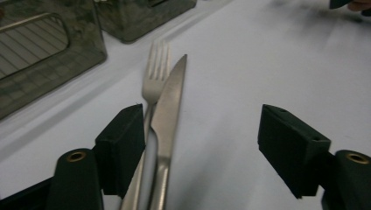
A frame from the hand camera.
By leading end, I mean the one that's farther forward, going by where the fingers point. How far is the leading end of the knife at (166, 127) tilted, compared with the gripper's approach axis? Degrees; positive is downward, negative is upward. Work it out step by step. Ends: upper (177, 53); lower (154, 209)
Axis, lower to upper (right, down, forward): (0.07, -0.80, 0.59)
Fingers: (0.00, -0.30, 0.95)
Result: -36
